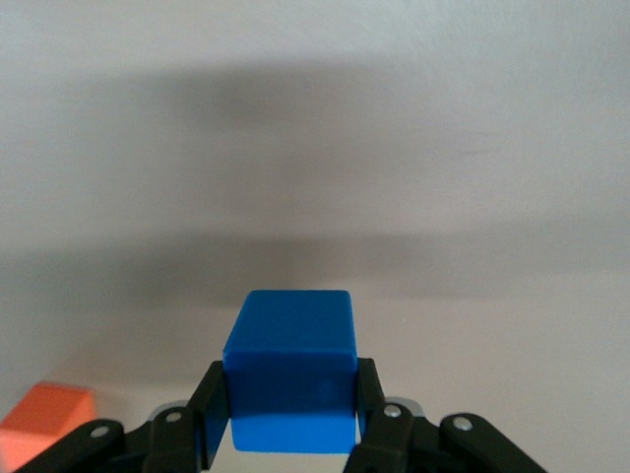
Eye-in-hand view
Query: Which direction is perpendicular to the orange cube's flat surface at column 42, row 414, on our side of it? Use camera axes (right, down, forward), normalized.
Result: [0.16, -0.87, -0.46]
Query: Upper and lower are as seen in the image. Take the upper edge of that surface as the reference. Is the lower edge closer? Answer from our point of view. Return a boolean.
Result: True
